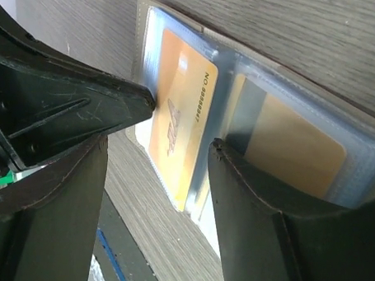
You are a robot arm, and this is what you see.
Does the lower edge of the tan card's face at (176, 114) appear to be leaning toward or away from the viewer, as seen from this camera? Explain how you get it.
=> Normal (right, down, forward): (-0.85, 0.15, -0.51)
Result: Away from the viewer.
